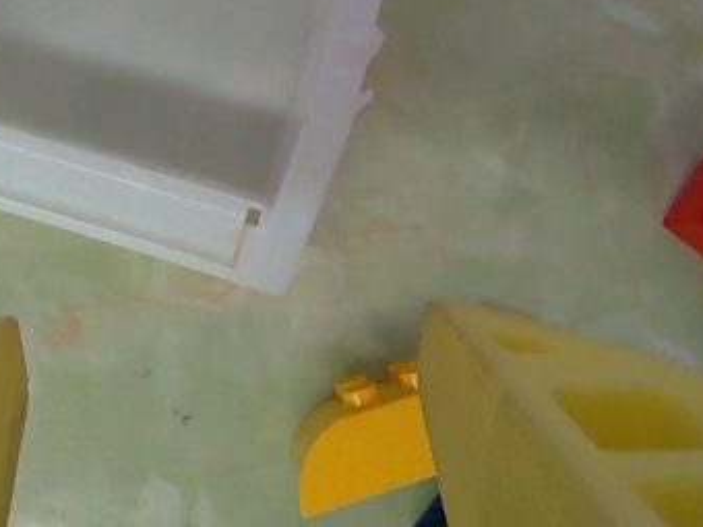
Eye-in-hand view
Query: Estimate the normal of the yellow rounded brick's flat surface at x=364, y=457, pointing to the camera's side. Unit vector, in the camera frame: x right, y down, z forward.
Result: [0.13, 0.01, -0.99]
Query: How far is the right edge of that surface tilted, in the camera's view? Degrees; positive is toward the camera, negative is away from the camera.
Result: -8
